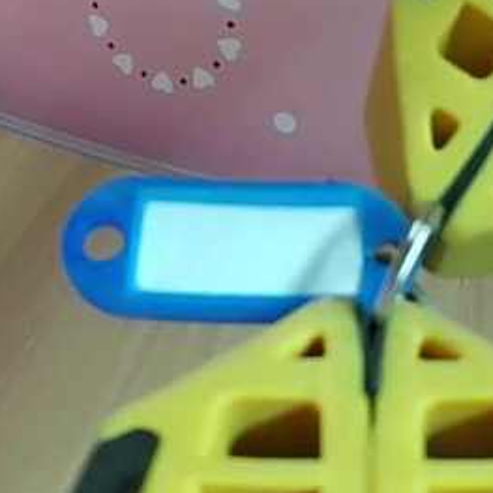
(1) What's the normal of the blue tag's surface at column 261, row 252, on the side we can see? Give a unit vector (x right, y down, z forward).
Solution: x=0.03, y=-0.13, z=-0.99
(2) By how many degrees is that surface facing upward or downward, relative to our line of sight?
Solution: Upward by 7°
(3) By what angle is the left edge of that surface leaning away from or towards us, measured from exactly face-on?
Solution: Towards us by 2°
